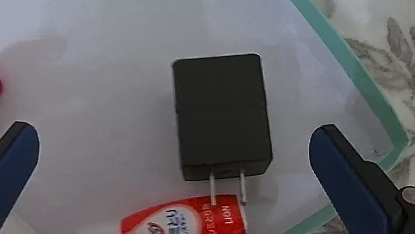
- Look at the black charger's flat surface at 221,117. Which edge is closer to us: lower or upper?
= lower
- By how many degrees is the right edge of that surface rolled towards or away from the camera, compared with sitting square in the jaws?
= towards by 5 degrees
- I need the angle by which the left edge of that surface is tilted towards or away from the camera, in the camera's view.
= towards by 3 degrees
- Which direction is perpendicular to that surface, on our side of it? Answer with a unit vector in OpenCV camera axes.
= (0.02, -0.35, -0.94)
